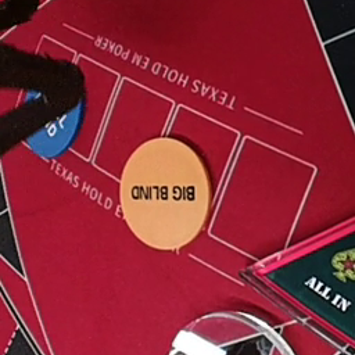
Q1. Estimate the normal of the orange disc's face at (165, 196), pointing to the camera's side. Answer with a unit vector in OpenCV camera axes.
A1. [-0.53, -0.06, -0.85]

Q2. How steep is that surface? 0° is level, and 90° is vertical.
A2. 1 deg

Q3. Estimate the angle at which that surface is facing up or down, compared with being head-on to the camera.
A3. 1 deg up

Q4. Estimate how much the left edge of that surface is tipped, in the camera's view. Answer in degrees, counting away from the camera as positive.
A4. 33

